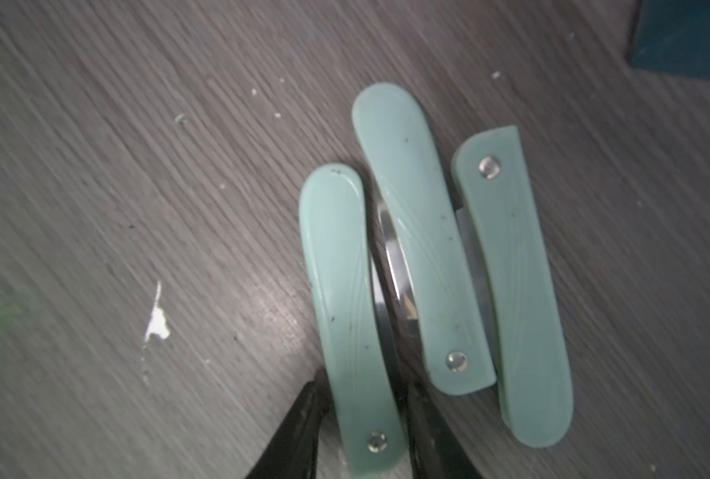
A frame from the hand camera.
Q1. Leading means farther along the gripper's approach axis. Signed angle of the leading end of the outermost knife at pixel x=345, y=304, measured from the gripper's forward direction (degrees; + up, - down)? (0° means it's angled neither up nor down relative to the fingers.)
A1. 63

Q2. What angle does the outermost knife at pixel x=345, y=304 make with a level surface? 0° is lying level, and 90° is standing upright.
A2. 3°

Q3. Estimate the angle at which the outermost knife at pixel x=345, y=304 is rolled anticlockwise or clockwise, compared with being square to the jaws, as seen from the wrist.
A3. anticlockwise by 12°

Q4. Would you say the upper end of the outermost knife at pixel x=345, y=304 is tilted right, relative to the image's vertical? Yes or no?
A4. no

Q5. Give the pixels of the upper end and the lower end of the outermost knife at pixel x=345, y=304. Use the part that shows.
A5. x=322, y=165 and x=373, y=474

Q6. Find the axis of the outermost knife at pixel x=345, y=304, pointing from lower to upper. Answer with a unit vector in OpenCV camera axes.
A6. [-0.18, -0.98, 0.03]

